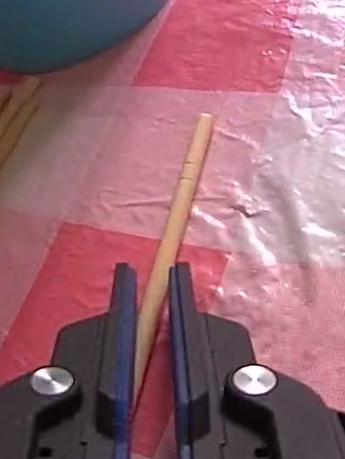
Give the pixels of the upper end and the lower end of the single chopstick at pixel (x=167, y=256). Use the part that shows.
(x=205, y=113) and (x=127, y=398)
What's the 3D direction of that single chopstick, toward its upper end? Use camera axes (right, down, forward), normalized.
(0.23, -0.86, 0.46)
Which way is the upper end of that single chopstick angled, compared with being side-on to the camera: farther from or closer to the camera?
Farther
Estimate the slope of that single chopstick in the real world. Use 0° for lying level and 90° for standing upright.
1°
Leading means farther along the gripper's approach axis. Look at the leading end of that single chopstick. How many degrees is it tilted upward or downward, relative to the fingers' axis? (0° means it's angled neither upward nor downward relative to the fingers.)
39° up
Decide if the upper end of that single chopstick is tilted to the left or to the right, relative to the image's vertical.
Right
